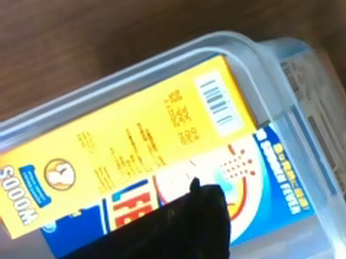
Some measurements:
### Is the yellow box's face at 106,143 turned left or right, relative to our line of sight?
Left

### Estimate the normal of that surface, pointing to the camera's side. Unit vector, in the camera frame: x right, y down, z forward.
(-0.55, 0.29, -0.78)

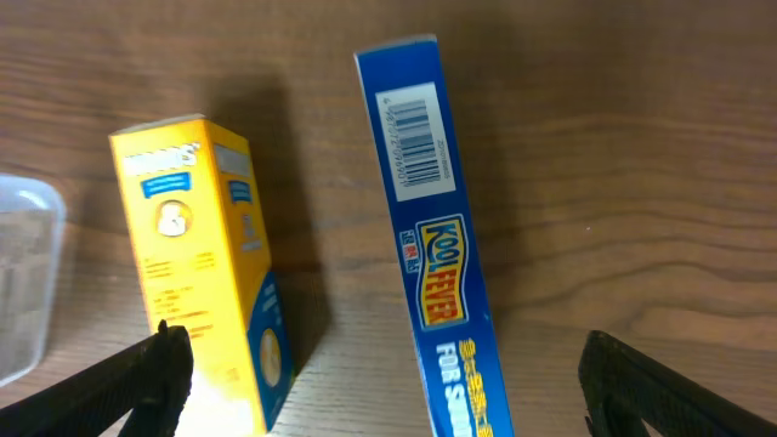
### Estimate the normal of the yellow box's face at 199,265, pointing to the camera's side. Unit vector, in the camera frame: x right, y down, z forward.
(0.03, 0.02, -1.00)

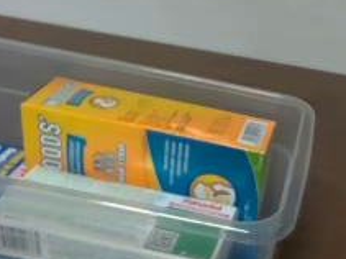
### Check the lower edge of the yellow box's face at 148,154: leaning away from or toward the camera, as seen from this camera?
Away

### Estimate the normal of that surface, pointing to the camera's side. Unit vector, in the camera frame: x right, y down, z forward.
(-0.31, 0.42, -0.85)

